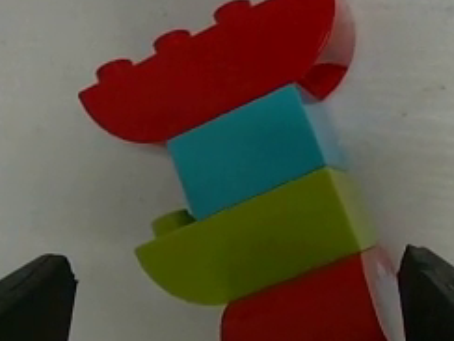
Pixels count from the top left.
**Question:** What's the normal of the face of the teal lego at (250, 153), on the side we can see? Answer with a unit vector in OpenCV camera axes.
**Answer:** (-0.30, 0.00, -0.95)

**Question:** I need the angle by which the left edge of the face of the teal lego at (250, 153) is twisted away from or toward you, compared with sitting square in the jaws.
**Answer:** 15° away.

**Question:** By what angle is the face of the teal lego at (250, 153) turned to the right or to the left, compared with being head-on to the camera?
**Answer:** 16° left.

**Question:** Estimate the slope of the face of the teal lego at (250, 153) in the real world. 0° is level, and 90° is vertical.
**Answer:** 10°.

